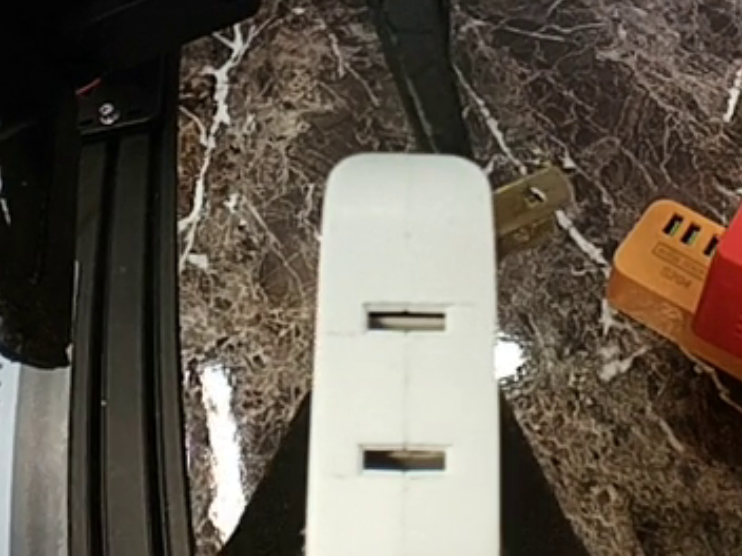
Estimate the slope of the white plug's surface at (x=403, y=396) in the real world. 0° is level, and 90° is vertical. 19°
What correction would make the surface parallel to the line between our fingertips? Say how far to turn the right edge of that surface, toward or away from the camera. 0°
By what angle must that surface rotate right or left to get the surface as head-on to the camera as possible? Turn it right by 1°
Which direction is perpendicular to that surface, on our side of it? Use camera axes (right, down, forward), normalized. [-0.05, -0.25, -0.97]
